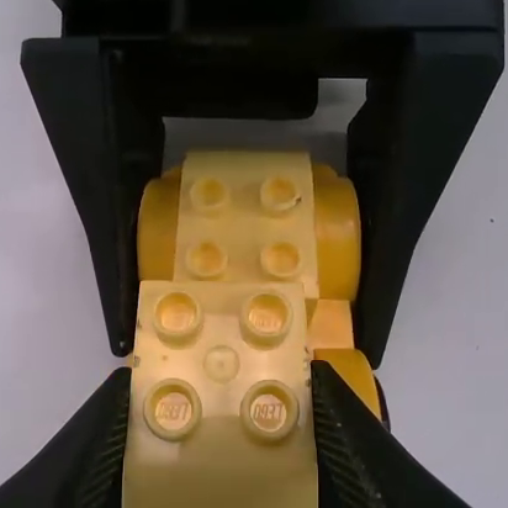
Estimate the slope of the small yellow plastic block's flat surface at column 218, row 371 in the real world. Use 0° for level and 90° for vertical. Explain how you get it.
Normal (right, down, forward): (0.05, -0.40, -0.91)
Up: (0.00, -0.41, -0.91)
Result: 3 degrees.
